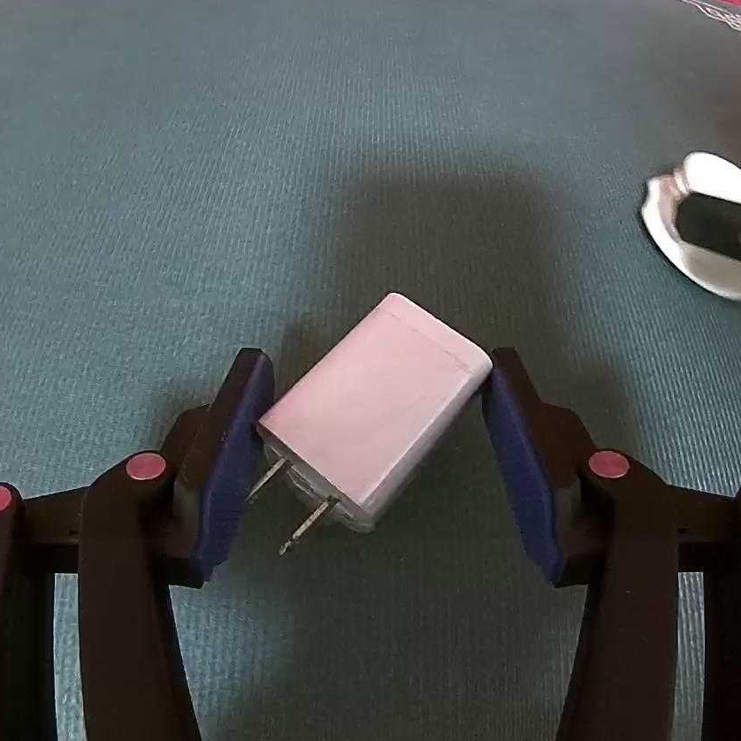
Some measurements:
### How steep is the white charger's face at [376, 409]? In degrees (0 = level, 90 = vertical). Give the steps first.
Normal (right, down, forward): [0.04, -0.40, -0.92]
Up: [0.12, -0.46, -0.88]
Result: 6 degrees

